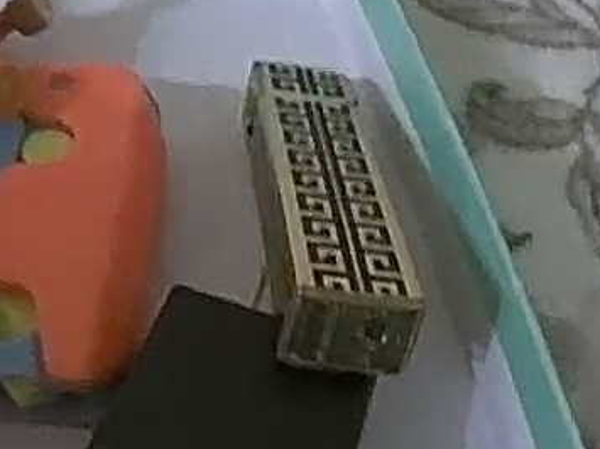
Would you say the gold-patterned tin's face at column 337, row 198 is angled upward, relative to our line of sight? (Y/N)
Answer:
Y
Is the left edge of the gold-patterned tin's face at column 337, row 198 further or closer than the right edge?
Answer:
closer
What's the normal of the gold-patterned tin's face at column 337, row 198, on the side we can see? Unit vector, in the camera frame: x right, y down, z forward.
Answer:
x=0.20, y=-0.80, z=-0.56
